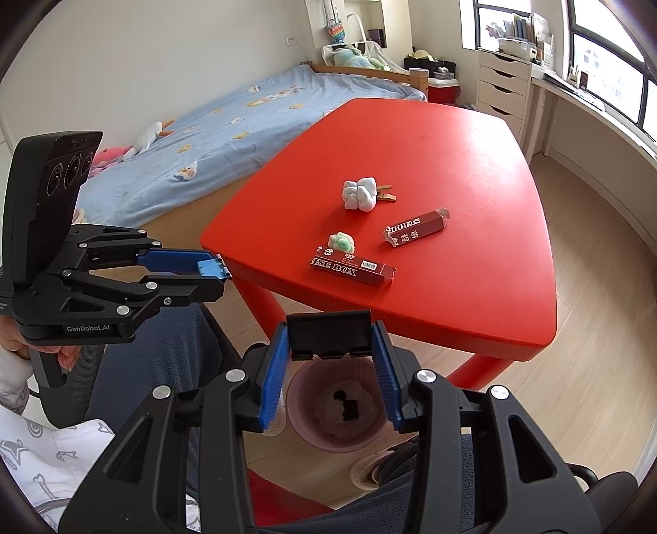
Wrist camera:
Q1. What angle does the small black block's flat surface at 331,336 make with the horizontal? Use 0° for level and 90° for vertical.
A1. 28 degrees

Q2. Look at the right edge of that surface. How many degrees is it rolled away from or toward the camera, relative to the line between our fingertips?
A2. 4 degrees toward

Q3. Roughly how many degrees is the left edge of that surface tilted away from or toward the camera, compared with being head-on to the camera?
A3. 3 degrees away

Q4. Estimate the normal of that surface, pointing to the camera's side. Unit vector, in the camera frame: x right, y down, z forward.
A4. x=-0.06, y=-0.19, z=-0.98

